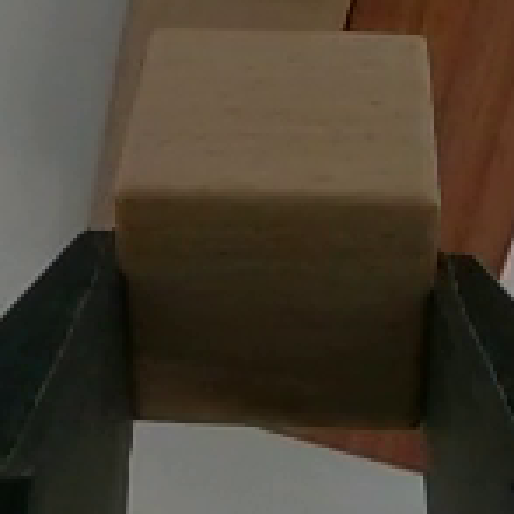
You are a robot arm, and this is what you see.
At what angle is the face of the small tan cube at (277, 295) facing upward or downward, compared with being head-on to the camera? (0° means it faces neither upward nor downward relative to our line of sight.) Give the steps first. Normal (right, down, forward): x=-0.10, y=0.58, z=-0.81
Result: Downward by 37°.
